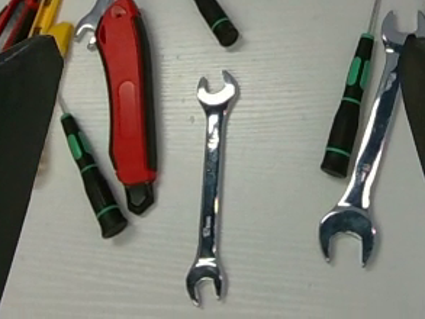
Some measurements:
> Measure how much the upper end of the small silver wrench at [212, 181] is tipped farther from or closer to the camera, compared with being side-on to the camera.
farther by 9 degrees
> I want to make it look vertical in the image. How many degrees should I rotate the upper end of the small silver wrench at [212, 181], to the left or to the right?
turn it left by 3 degrees
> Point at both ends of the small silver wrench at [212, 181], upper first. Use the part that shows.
[218, 71] and [205, 305]
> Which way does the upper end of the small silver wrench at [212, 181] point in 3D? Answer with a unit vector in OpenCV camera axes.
x=0.06, y=-0.98, z=0.18
